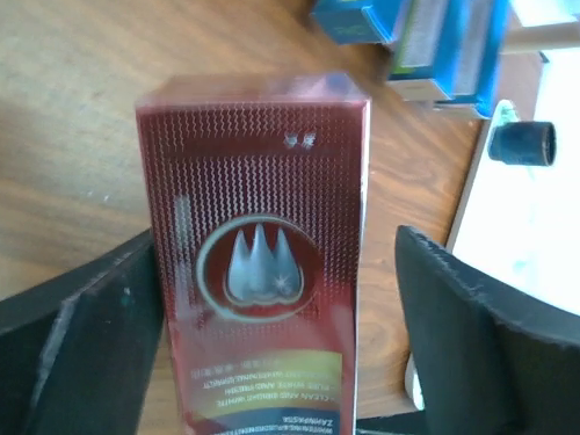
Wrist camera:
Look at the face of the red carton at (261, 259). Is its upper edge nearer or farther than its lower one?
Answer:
Nearer.
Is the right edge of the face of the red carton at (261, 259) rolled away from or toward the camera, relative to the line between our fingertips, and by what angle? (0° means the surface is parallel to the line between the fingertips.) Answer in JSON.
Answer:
{"direction": "away", "degrees": 3}
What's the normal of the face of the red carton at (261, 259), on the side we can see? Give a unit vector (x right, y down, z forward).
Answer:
[0.02, 0.42, -0.91]
